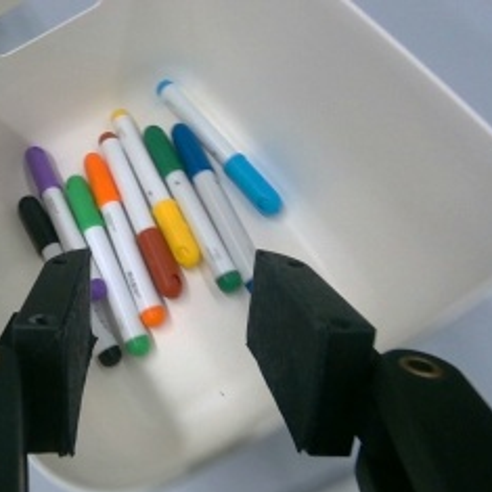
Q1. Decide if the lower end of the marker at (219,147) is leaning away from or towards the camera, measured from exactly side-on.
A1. towards

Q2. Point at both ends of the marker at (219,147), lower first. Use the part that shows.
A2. (277,212) and (160,81)

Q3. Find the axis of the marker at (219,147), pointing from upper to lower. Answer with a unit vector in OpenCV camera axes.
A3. (0.59, 0.75, -0.31)

